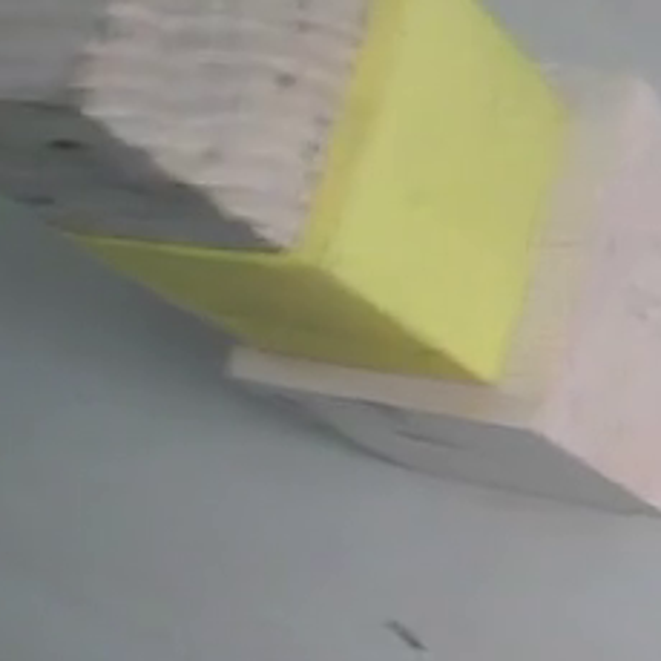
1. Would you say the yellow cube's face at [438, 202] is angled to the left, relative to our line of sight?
no
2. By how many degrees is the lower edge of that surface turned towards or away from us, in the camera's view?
away by 8°
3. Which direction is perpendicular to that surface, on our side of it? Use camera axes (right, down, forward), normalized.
(0.77, 0.12, -0.63)
